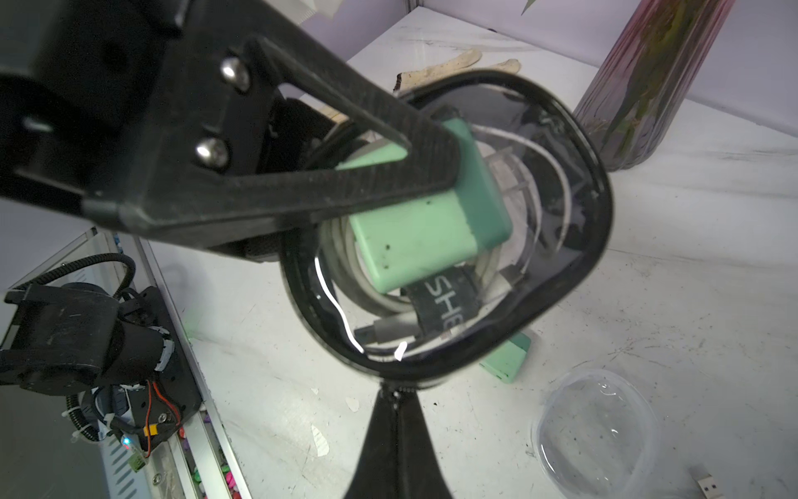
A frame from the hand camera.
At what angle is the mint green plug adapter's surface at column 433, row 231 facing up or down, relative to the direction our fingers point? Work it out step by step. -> Normal (right, down, forward): (0.08, -0.07, -0.99)
Fingers: (-0.01, -0.46, 0.89)
Result: 31° up
